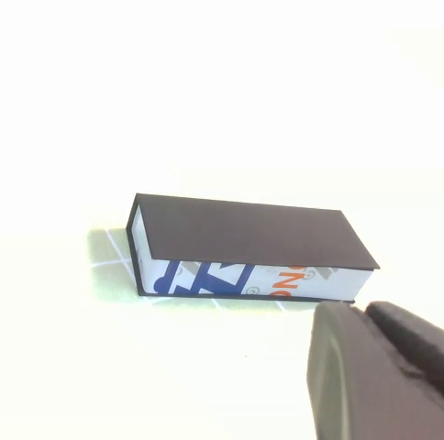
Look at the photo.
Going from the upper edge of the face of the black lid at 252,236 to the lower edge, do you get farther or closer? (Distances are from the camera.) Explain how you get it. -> Normal (right, down, forward): x=0.32, y=-0.74, z=-0.58
Result: Closer.
